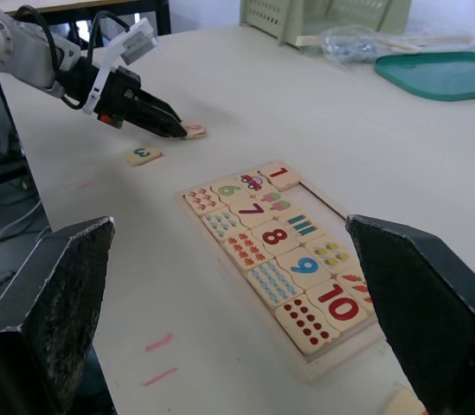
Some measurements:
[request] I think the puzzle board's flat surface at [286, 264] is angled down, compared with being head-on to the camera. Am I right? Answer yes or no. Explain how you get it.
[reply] Normal (right, down, forward): [0.03, -0.76, -0.66]
Result: No.
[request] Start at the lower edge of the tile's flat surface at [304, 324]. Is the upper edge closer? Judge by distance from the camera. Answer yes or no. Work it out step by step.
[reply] Normal (right, down, forward): [0.02, -0.73, -0.68]
Result: No.
